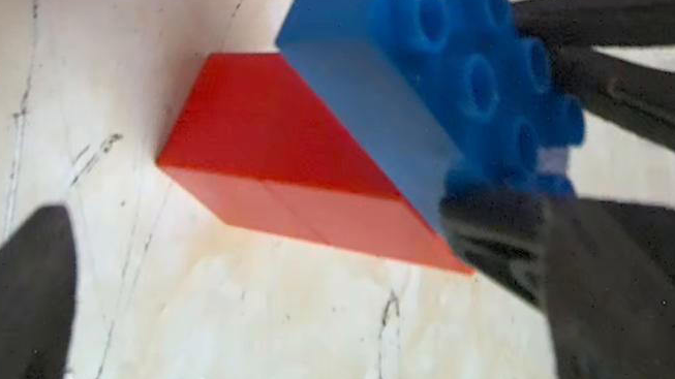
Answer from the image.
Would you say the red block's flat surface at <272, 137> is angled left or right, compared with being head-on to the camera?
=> left
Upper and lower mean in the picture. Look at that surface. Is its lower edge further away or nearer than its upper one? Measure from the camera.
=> nearer
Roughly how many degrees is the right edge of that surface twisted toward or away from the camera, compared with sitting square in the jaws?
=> toward by 33°
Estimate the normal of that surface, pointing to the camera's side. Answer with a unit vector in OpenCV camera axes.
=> x=-0.53, y=-0.39, z=-0.75
